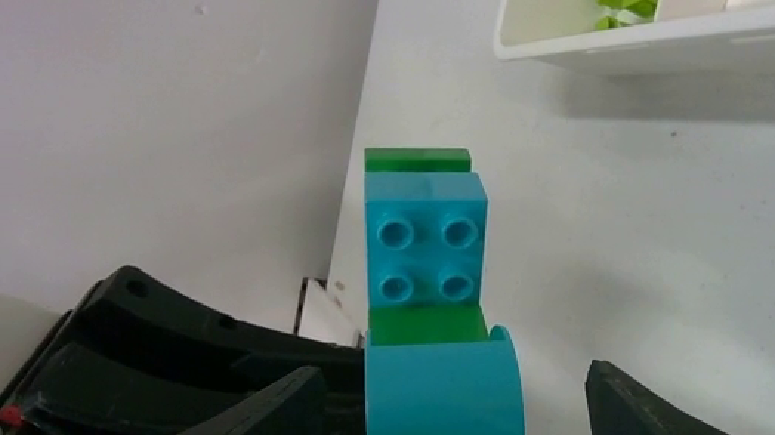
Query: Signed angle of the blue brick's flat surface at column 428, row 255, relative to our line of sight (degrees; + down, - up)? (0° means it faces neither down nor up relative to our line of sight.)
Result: 21
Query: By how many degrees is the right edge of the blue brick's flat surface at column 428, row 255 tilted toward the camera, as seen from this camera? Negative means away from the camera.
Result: -3
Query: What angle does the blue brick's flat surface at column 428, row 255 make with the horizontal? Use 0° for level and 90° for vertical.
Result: 71°
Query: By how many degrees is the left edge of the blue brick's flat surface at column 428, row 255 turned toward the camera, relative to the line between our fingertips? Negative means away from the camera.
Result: 8
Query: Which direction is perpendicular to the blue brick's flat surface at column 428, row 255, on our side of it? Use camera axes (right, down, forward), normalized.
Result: (-0.01, 0.30, -0.95)
